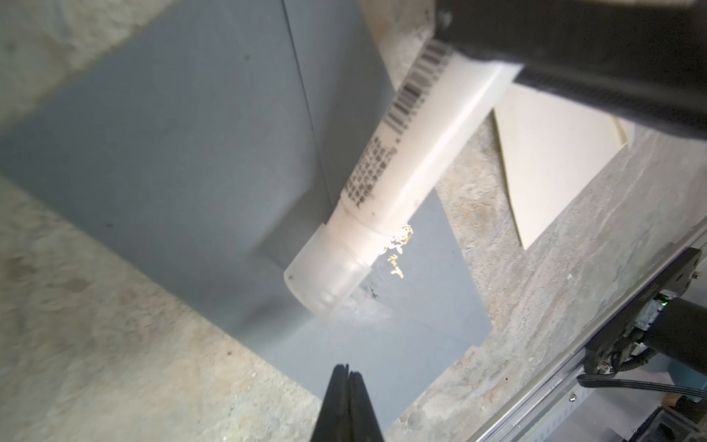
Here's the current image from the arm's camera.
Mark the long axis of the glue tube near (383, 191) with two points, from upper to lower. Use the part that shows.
(480, 38) and (308, 308)
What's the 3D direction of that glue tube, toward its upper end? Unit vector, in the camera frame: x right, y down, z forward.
[0.51, -0.77, -0.38]
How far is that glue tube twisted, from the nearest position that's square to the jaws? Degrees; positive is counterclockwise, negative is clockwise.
-29
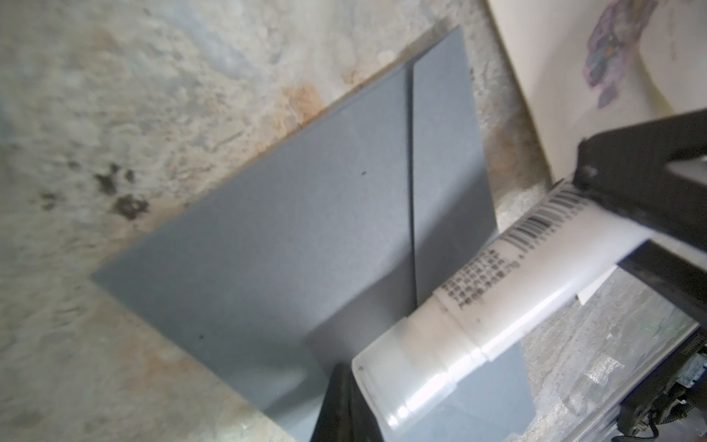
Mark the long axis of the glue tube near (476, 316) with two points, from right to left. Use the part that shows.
(604, 202) and (372, 411)
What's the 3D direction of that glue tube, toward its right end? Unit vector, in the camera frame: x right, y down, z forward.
[0.70, -0.71, -0.08]
